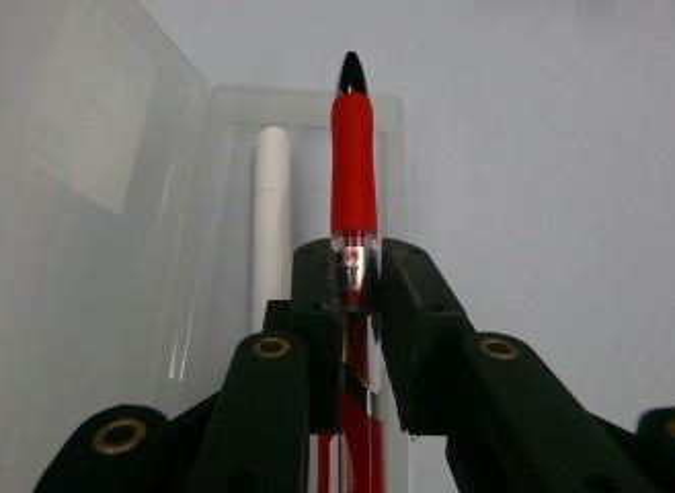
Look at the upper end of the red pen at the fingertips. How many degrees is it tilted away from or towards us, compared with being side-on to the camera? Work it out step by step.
Ends: upper [349, 52]; lower [363, 491]
Axis, lower to upper (right, down, forward): [-0.02, -0.97, 0.24]
Result: 14 degrees away from us
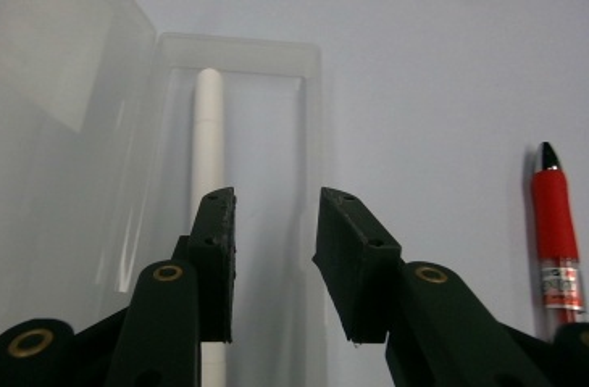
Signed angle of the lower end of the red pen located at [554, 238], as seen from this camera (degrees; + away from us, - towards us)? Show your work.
Ends: lower [564, 340]; upper [546, 142]
Axis, upper to lower (right, down, forward): [-0.19, 0.90, -0.39]
Result: -21
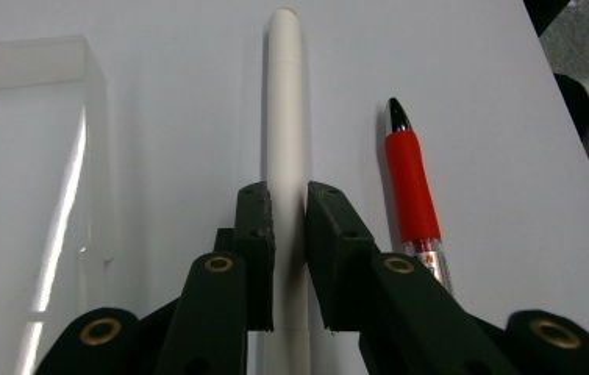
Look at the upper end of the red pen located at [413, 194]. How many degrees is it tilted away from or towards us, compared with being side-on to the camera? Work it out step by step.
Ends: upper [389, 99]; lower [437, 295]
Axis, lower to upper (right, down, forward): [-0.10, -0.93, 0.36]
Result: 18 degrees away from us
